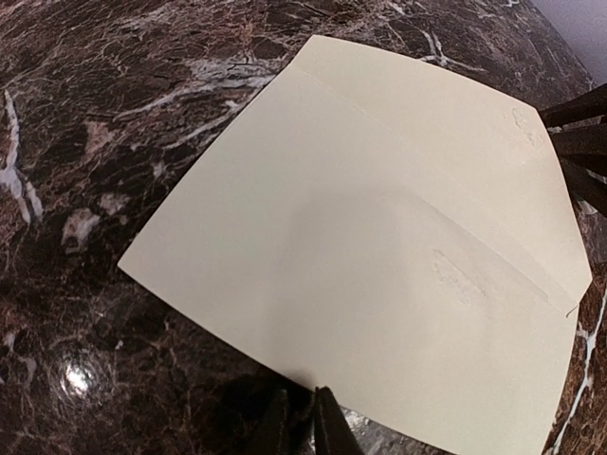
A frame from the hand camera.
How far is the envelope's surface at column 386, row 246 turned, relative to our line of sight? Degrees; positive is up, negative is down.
16
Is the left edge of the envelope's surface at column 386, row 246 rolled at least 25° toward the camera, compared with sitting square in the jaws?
no
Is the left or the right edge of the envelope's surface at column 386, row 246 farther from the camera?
right
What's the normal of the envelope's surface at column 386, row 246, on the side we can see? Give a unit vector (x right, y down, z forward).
[0.25, -0.29, -0.92]
